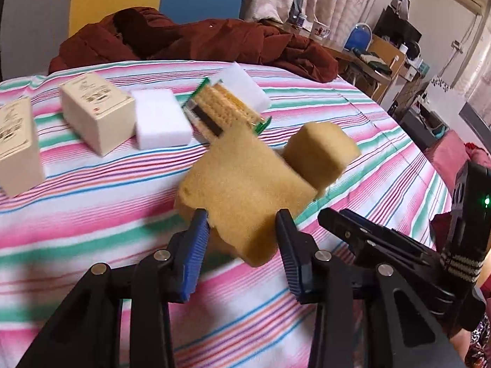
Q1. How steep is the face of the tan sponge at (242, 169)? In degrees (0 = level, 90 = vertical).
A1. 14 degrees

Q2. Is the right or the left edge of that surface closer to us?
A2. Left

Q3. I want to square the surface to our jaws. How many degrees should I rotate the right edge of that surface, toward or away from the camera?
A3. Turn it 8 degrees toward the camera

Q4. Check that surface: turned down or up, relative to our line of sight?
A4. Up

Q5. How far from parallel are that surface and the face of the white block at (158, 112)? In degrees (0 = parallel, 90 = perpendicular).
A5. 16 degrees

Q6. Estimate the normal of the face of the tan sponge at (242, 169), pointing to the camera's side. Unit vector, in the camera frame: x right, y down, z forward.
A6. [0.17, -0.42, -0.89]

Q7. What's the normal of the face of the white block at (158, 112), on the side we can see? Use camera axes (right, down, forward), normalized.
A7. [0.33, -0.59, -0.74]

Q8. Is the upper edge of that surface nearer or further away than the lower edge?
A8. Further away

